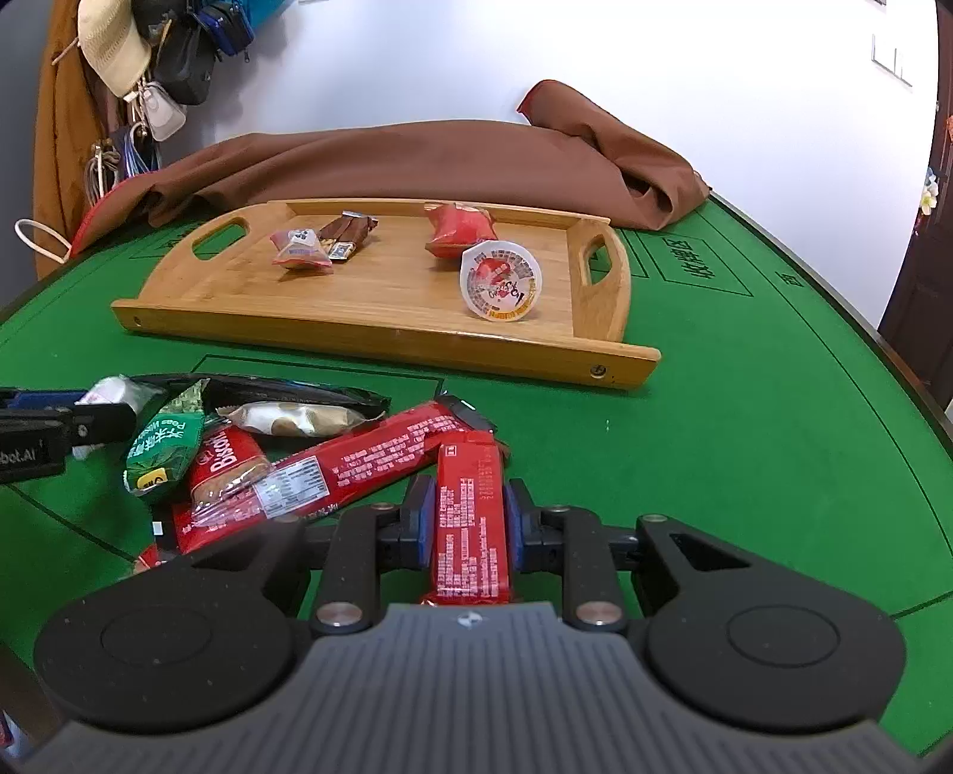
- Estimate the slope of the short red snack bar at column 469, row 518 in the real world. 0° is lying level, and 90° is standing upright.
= 5°
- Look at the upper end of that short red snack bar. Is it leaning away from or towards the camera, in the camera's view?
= away
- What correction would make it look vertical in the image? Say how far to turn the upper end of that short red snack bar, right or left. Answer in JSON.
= {"turn": "none", "degrees": 0}
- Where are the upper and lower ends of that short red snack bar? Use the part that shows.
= column 470, row 431 and column 469, row 605
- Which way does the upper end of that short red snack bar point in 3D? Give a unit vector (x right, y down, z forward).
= (-0.01, -0.56, 0.83)
